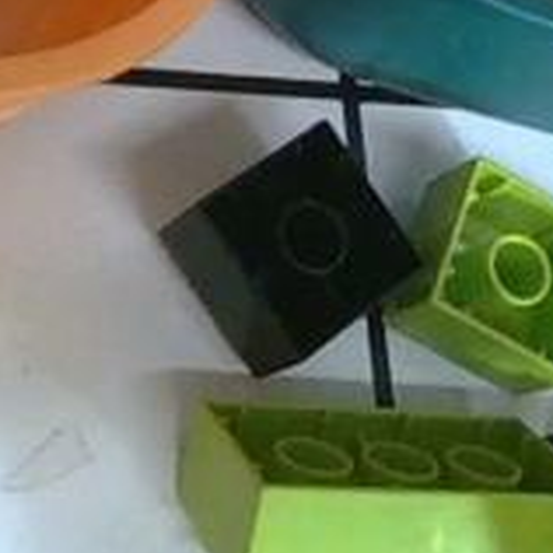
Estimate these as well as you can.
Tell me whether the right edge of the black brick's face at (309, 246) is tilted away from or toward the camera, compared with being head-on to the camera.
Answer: away
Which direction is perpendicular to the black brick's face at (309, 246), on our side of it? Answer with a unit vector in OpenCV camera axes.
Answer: x=0.38, y=-0.24, z=-0.89
